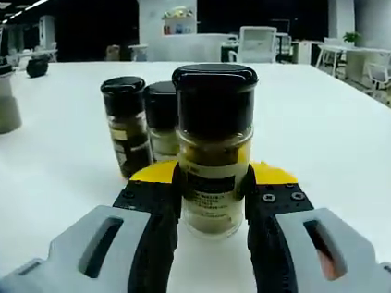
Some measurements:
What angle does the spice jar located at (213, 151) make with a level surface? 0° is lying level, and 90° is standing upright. 87 degrees
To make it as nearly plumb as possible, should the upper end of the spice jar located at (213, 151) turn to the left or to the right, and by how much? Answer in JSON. {"turn": "left", "degrees": 1}
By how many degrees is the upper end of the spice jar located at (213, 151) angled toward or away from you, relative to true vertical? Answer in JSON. {"direction": "away", "degrees": 3}
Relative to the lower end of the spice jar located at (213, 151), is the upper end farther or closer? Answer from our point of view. closer
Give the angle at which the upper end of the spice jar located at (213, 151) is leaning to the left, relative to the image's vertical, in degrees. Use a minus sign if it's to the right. -1
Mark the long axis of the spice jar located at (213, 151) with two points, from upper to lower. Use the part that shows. (215, 63) and (212, 237)
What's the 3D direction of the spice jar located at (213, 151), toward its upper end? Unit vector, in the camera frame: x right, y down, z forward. (-0.02, -0.86, -0.51)
